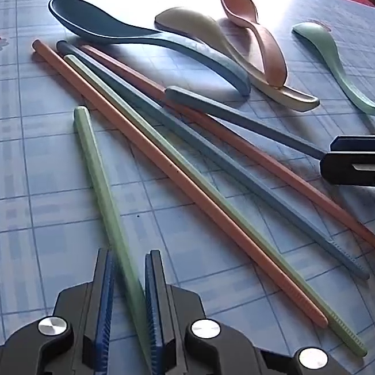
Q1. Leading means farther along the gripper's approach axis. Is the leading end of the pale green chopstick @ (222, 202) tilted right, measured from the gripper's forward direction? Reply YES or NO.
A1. NO

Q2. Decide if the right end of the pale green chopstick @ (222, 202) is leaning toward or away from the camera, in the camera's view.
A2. Toward the camera

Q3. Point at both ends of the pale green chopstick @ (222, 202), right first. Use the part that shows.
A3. (366, 354) and (66, 54)

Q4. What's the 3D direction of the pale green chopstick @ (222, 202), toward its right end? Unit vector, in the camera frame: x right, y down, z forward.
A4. [0.68, 0.68, -0.28]

